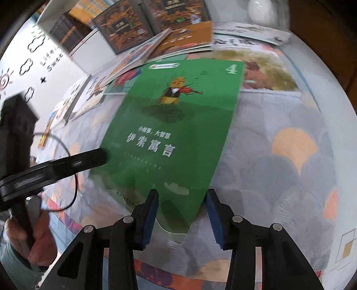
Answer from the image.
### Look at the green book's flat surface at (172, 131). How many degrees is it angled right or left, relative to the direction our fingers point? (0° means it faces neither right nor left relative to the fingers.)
24 degrees left

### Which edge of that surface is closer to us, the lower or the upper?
The lower edge

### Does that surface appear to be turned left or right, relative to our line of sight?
Left

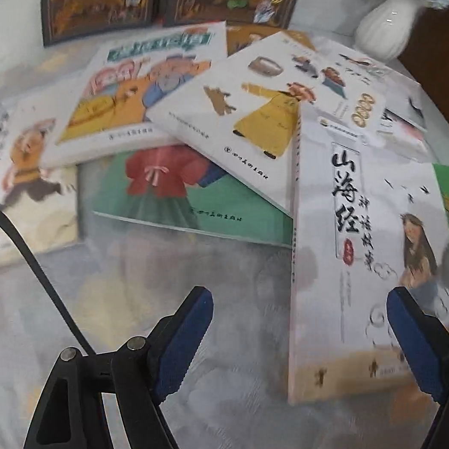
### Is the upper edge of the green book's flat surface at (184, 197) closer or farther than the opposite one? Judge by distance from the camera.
Farther

